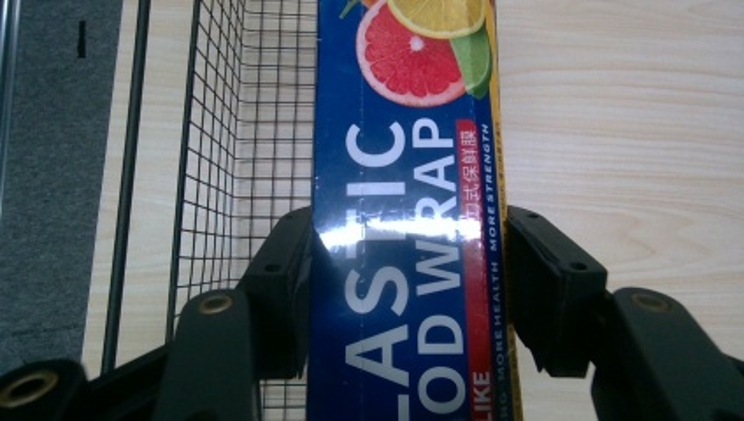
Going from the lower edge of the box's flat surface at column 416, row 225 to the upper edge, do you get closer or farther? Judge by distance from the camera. farther
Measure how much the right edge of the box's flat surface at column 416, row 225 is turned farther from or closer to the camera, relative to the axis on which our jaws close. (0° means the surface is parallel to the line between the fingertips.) 1 degree closer
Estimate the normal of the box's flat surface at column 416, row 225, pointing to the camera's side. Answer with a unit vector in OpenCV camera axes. x=-0.01, y=-0.22, z=-0.98
